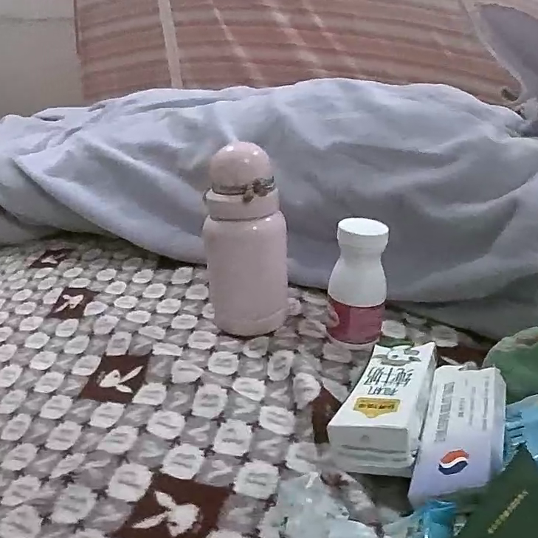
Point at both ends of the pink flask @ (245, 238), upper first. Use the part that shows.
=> (243, 140) and (248, 337)
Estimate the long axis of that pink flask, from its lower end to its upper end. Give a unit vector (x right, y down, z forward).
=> [0.00, -0.94, -0.34]
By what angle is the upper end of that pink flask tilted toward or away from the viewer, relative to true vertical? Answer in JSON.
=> {"direction": "away", "degrees": 2}
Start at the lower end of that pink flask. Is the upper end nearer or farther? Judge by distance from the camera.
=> nearer
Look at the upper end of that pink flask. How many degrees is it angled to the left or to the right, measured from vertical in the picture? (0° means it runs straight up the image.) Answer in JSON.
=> {"direction": "left", "degrees": 1}
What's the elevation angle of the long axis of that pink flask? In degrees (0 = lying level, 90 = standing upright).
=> 88 degrees
